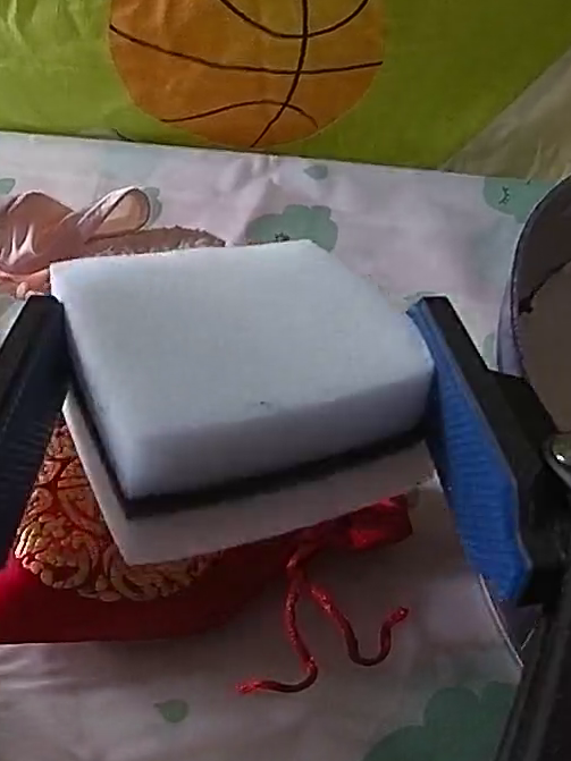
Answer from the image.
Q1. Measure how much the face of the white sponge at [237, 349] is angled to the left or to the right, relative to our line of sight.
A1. 5° right.

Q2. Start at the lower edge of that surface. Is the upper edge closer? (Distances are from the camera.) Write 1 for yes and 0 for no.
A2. 0

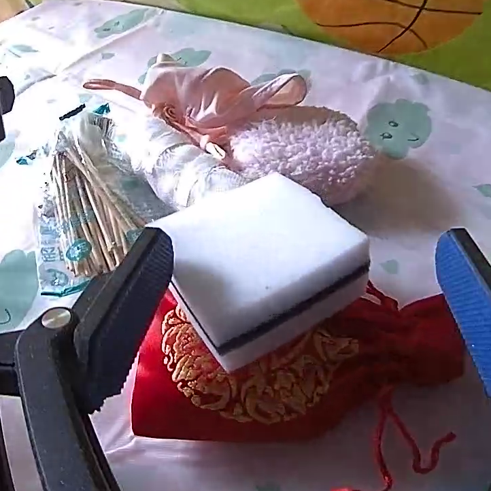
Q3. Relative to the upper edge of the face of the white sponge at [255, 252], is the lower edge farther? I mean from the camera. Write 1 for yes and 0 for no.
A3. 0

